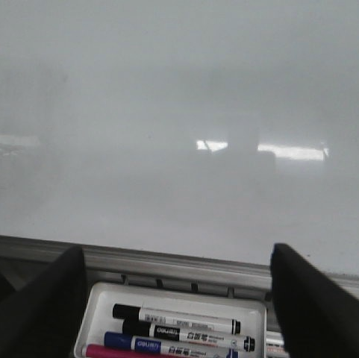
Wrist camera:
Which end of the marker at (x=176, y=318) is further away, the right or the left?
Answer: Left.
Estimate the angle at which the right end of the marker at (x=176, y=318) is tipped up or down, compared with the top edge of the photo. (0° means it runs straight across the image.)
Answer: Down by 8°.
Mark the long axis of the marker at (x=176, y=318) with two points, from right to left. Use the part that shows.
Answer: (x=240, y=328) and (x=112, y=310)
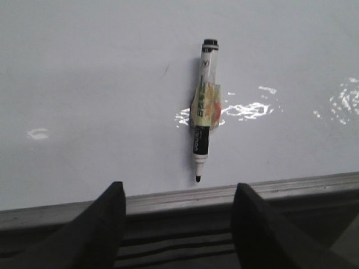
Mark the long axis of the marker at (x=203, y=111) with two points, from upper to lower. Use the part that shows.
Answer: (x=209, y=39) and (x=197, y=181)
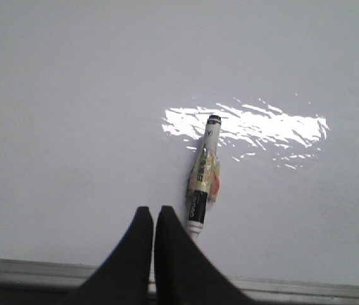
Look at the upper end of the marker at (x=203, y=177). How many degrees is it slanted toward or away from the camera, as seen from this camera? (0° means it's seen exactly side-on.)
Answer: Away by 16°.
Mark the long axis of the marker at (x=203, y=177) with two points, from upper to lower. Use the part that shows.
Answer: (x=215, y=115) and (x=191, y=241)
